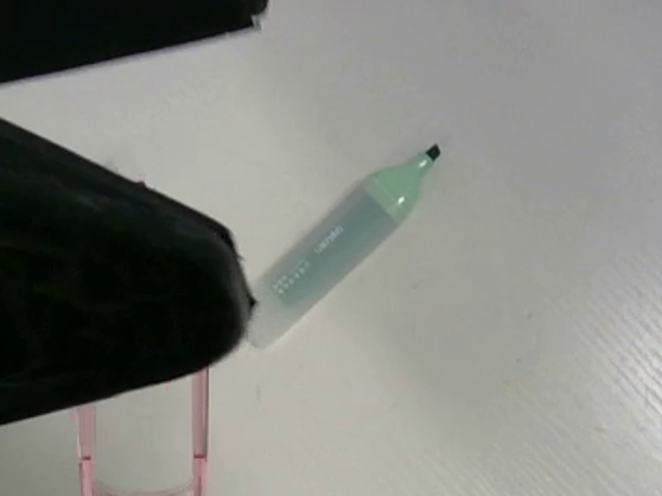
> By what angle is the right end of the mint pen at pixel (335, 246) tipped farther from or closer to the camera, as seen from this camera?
closer to the camera by 2°
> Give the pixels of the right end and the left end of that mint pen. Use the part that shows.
(440, 148) and (240, 334)
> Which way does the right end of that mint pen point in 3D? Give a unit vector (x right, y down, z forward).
x=0.74, y=-0.68, z=-0.05
